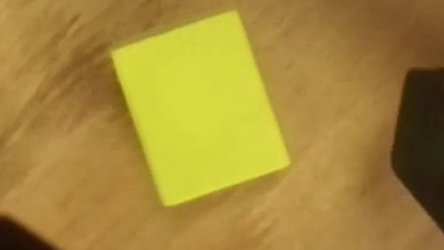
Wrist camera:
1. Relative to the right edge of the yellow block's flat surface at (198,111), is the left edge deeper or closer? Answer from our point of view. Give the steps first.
Normal (right, down, forward): (0.19, 0.13, -0.97)
Result: closer
